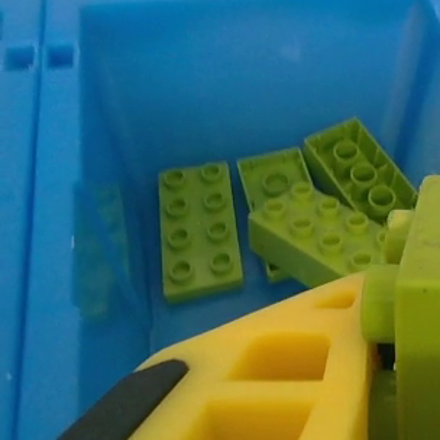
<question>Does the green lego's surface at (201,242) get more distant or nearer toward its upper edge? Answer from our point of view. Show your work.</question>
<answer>Normal (right, down, forward): (-0.12, -0.48, -0.87)
Result: more distant</answer>
